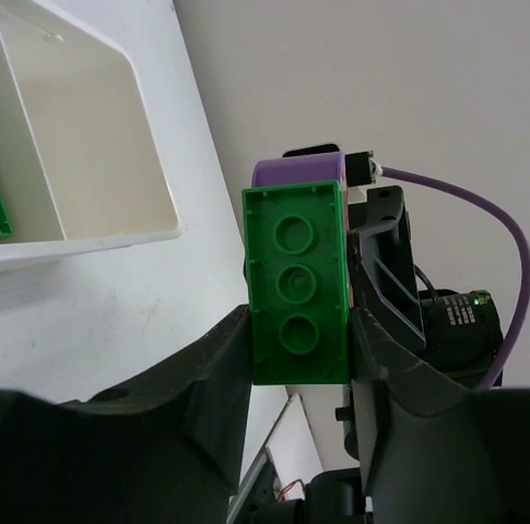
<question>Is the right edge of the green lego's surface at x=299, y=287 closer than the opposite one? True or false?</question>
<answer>True.</answer>
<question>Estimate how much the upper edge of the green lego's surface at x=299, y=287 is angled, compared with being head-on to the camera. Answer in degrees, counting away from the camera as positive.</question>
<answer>1</answer>
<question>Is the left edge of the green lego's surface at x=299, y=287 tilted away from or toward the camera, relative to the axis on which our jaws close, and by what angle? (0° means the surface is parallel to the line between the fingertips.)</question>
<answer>8° away.</answer>
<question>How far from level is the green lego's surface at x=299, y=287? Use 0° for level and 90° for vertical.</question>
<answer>86°.</answer>
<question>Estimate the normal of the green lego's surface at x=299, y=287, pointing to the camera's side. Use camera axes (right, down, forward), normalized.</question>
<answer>[-0.27, -0.07, -0.96]</answer>
